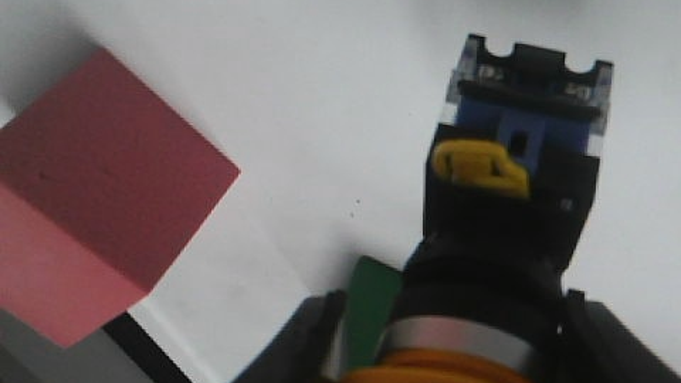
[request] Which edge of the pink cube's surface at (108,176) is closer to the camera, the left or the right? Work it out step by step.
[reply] Normal (right, down, forward): x=0.63, y=-0.34, z=-0.70
Result: the left edge
